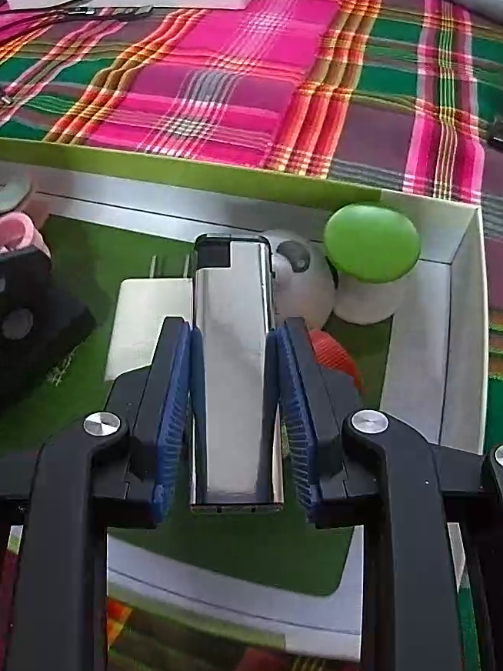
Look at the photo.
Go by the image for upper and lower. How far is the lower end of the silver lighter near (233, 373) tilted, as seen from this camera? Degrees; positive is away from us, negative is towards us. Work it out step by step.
Ends: lower (240, 511); upper (225, 235)
Axis, upper to lower (right, down, forward): x=0.07, y=0.92, z=-0.39
Result: -20
